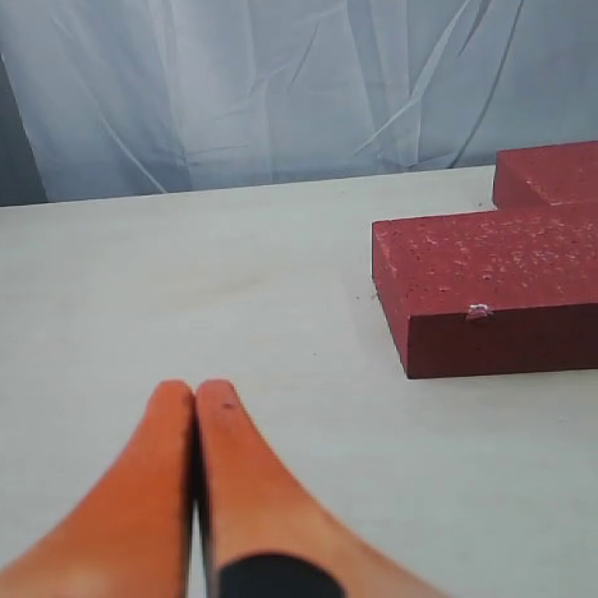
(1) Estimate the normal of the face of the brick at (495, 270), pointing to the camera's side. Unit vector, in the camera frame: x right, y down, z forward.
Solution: (-0.04, -0.82, -0.57)
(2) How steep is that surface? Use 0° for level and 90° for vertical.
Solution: 1°
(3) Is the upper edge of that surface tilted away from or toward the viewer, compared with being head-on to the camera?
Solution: Away
